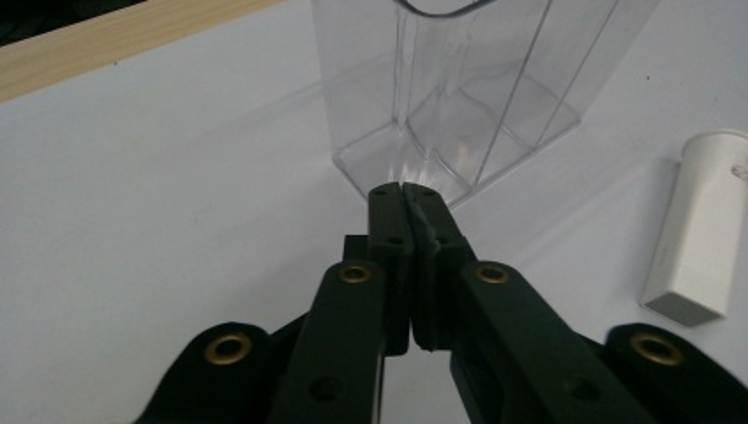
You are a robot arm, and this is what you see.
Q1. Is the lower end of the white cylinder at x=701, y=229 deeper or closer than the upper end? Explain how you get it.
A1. Ends: lower x=680, y=324; upper x=724, y=131
Axis, upper to lower (right, down, forward): [-0.52, 0.76, -0.40]
Result: closer

